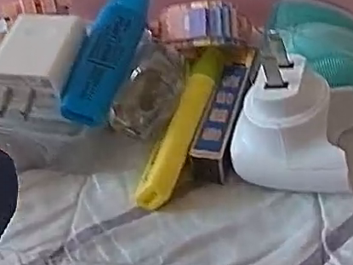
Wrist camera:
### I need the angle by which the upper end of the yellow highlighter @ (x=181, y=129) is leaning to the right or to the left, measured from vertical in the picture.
Right by 23°

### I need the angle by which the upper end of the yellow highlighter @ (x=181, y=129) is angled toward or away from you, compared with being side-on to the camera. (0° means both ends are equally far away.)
Away by 37°

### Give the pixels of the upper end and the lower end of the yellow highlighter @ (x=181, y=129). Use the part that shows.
(x=216, y=48) and (x=146, y=209)

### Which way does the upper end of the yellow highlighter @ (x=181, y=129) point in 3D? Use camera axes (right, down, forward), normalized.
(0.33, -0.75, 0.57)

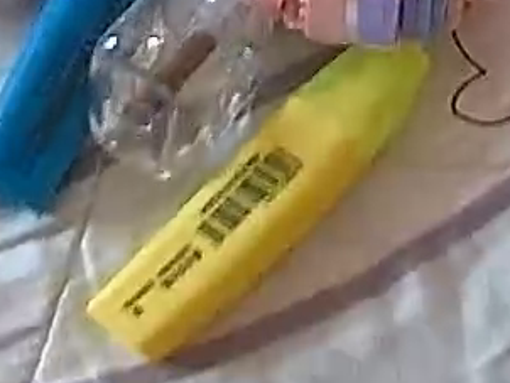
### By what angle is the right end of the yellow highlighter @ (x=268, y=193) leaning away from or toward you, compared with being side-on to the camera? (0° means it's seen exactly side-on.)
Away by 7°

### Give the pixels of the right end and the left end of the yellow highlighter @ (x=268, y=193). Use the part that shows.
(x=418, y=41) and (x=108, y=332)

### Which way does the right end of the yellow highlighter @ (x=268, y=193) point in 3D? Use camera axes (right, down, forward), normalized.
(0.68, -0.72, 0.11)

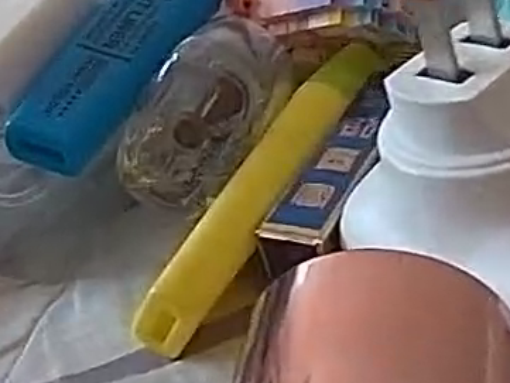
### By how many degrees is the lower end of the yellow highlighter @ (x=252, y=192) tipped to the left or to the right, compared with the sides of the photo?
Left by 35°

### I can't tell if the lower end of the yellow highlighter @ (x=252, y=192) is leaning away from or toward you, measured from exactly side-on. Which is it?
Toward

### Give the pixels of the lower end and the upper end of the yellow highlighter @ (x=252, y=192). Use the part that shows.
(x=147, y=347) and (x=362, y=40)

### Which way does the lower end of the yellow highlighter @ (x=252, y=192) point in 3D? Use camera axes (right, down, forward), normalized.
(-0.46, 0.65, -0.60)

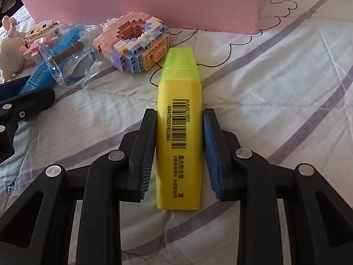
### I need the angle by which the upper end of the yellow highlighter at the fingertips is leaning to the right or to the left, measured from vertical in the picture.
Right by 2°

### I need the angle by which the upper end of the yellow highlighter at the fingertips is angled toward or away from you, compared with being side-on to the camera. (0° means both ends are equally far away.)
Away by 16°

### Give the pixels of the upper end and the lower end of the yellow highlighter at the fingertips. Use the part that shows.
(x=181, y=47) and (x=176, y=210)

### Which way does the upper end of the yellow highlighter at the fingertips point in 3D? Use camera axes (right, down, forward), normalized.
(0.04, -0.97, 0.23)

